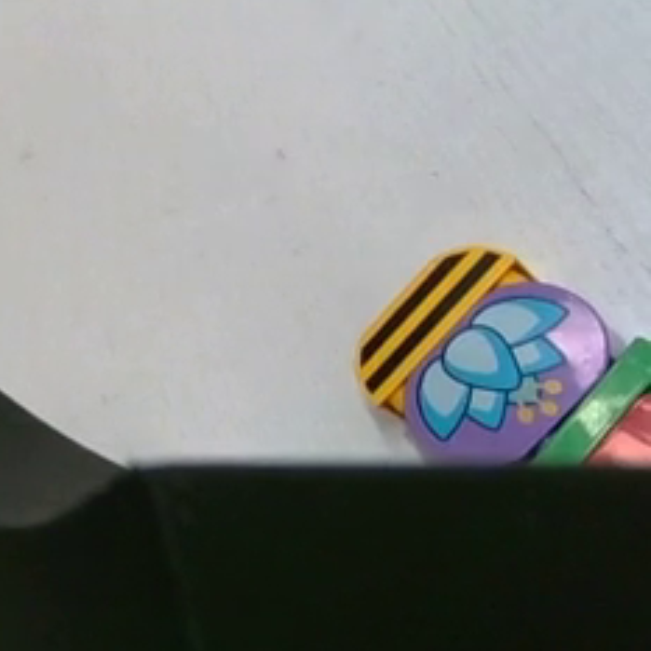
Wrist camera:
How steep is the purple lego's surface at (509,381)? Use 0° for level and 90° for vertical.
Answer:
0 deg.
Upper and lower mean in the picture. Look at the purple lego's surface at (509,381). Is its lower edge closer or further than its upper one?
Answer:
Closer.
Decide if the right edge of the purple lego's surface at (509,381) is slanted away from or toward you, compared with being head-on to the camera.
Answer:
Toward.
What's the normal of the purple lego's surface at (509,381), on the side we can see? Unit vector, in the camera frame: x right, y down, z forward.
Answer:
(-0.33, -0.23, -0.92)
